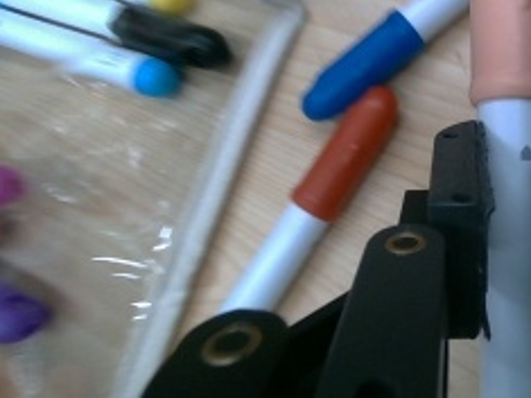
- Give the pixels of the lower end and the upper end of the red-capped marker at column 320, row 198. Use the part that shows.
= column 238, row 320 and column 391, row 91
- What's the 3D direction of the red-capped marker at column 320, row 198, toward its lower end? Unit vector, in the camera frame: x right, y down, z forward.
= x=-0.52, y=0.83, z=0.21
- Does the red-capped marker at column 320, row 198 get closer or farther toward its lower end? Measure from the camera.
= farther
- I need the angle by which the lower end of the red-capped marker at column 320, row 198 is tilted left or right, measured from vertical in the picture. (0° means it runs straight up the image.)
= 34 degrees left
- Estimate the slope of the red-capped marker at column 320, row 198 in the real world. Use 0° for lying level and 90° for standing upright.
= 0 degrees
